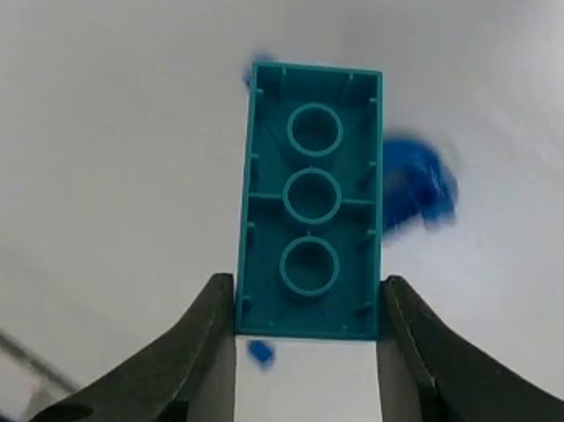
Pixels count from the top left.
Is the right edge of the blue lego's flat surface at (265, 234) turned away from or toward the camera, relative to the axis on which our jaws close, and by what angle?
4° away

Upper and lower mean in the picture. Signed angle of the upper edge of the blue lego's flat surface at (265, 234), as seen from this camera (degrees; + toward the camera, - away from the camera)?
-14

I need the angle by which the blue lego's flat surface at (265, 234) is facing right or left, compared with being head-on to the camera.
0°

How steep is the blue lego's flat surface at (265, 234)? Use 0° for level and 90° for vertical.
44°

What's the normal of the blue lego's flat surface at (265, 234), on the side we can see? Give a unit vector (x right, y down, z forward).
(0.02, -0.28, -0.96)

